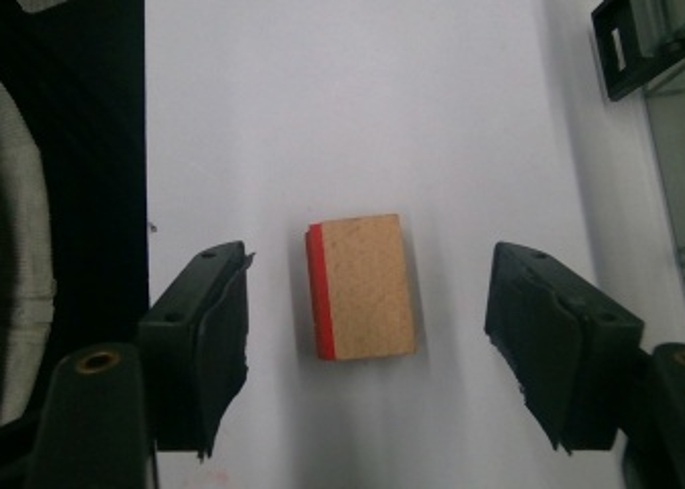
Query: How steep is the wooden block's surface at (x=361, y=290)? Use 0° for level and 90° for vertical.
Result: 1°
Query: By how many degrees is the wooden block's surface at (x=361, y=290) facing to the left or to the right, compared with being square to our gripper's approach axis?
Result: 4° left
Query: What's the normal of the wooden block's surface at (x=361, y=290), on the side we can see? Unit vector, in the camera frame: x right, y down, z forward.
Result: (-0.03, -0.13, -0.99)
